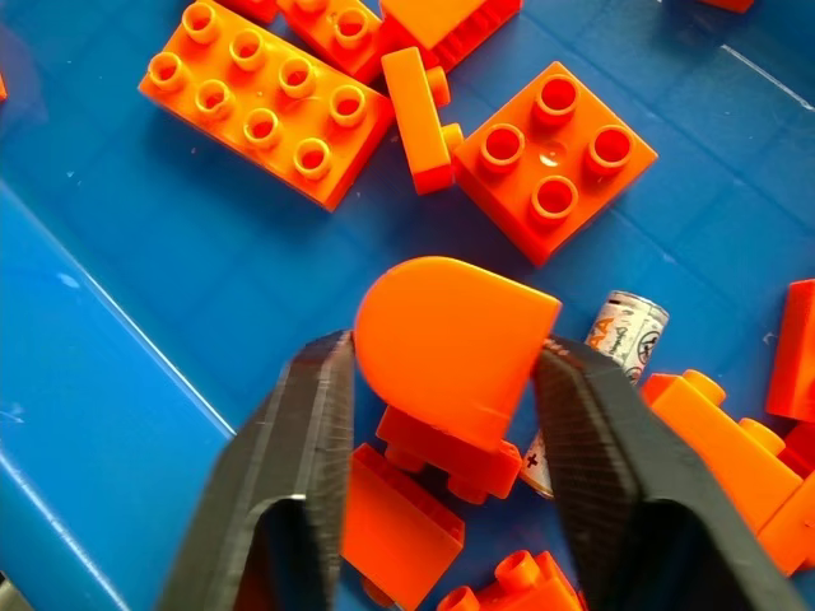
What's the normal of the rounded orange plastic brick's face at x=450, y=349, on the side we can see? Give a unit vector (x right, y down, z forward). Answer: (-0.11, -0.01, -0.99)
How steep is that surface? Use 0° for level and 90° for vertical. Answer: 5°.
